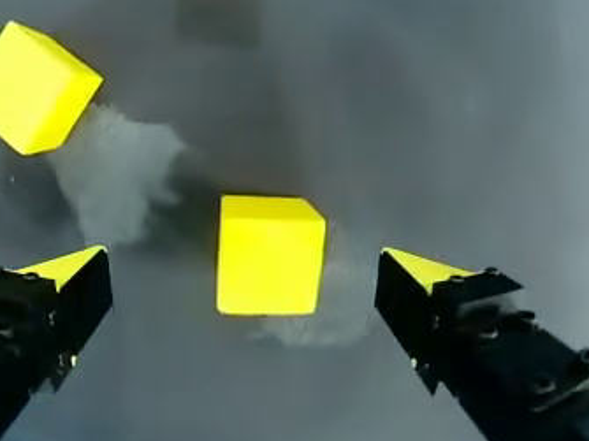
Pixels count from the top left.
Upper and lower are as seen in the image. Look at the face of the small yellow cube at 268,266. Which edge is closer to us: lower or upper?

The upper edge.

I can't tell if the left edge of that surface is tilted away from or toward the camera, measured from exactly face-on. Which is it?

Toward the camera.

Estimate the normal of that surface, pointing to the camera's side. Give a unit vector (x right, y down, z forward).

(0.20, 0.28, -0.94)

